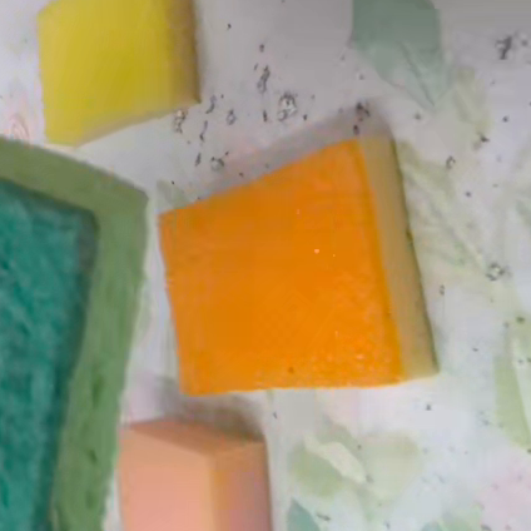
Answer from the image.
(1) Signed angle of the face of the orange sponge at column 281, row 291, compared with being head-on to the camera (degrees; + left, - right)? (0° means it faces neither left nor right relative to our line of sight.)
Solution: 50
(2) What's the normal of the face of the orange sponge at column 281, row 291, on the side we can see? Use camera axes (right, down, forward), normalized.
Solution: (-0.77, 0.09, -0.63)
